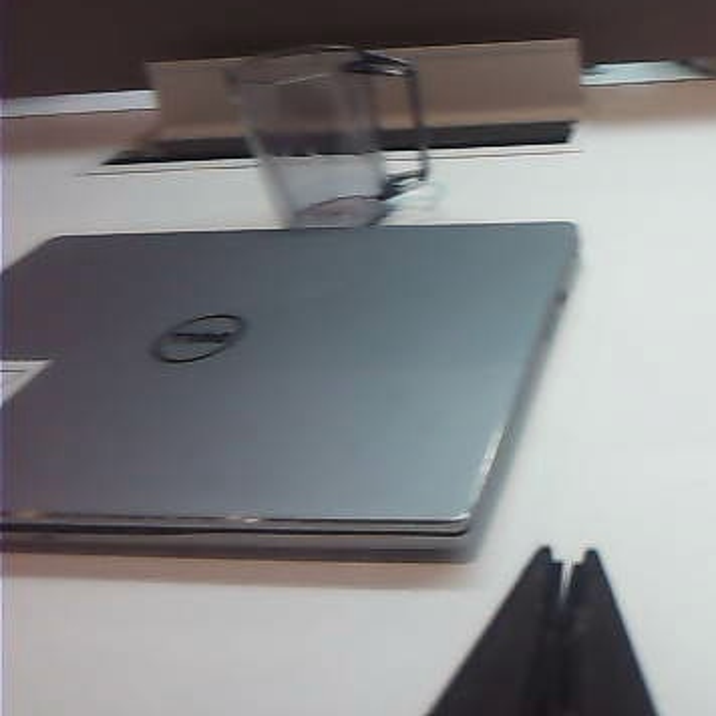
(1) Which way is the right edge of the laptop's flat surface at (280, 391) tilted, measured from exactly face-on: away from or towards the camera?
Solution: towards
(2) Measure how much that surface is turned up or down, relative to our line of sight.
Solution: up by 57°
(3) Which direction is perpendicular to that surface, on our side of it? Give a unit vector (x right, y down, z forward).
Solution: [-0.23, -0.82, -0.52]
